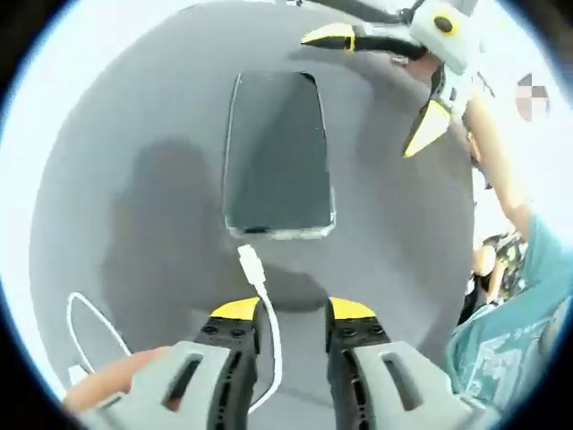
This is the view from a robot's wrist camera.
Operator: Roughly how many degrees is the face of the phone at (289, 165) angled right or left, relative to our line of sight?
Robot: right by 9 degrees
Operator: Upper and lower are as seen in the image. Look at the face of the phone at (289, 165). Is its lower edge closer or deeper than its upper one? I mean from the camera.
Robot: closer
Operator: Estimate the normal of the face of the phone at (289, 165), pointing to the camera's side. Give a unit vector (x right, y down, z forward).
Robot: [0.13, -0.18, -0.98]
